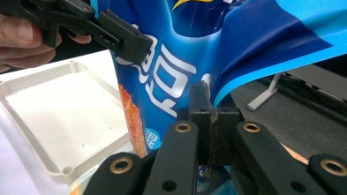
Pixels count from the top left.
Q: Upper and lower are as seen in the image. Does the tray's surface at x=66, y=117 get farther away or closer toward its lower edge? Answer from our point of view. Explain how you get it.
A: Normal (right, down, forward): (0.09, -0.76, -0.64)
Result: closer
